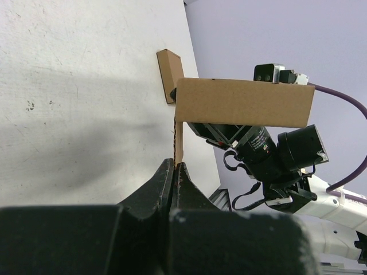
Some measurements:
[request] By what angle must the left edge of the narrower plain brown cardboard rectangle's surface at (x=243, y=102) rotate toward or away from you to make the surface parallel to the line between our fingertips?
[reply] Turn it 6° toward me.
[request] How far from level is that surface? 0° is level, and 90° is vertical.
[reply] 74°.
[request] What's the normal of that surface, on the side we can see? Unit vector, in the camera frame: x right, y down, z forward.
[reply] [-0.12, 0.16, -0.98]
